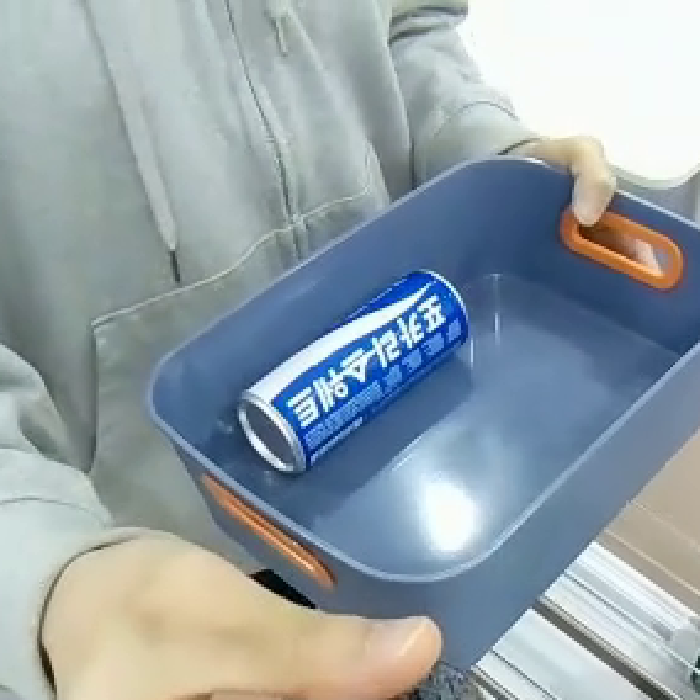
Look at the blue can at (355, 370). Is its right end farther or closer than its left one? farther
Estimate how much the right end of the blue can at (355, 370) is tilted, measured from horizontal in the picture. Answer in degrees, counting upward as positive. 38
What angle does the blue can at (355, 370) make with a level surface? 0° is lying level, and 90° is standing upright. 3 degrees
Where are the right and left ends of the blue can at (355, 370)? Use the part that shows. (457, 293) and (255, 449)
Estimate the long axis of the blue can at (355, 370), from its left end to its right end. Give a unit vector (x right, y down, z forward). x=0.71, y=-0.54, z=0.46
